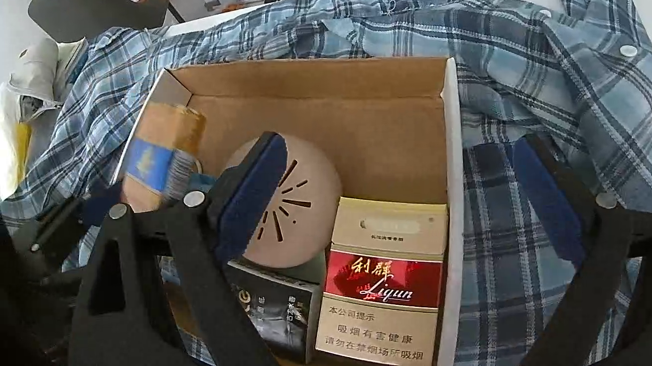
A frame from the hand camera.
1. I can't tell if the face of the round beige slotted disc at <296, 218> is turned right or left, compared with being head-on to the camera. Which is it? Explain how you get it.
Normal (right, down, forward): [-0.31, -0.21, -0.93]
Result: left
